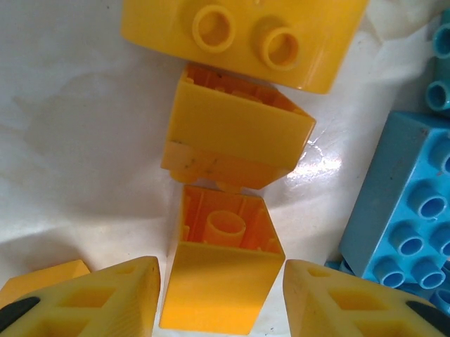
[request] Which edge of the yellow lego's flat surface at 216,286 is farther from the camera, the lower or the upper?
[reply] lower
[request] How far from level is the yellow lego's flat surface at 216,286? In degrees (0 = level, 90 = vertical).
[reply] 1 degree
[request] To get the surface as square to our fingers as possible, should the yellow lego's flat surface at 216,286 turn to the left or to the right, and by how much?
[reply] turn it 4 degrees left
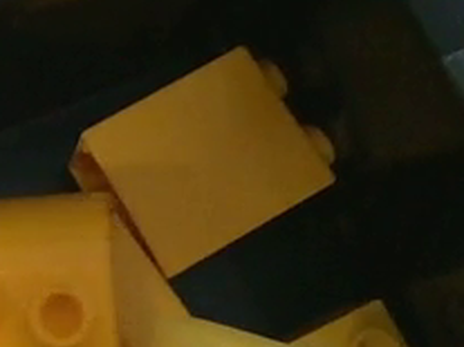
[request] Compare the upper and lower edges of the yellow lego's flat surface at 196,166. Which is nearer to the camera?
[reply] lower
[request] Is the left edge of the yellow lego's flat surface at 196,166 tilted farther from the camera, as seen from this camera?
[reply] nope
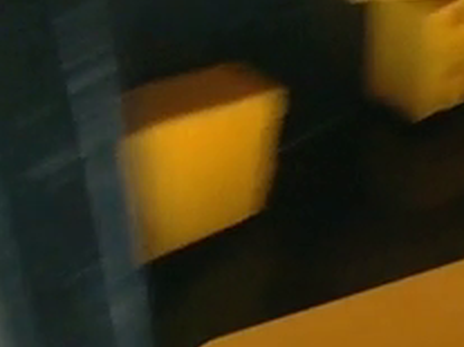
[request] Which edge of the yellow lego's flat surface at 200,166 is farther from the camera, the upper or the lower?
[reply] lower
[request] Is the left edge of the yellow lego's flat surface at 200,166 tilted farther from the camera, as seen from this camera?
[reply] nope
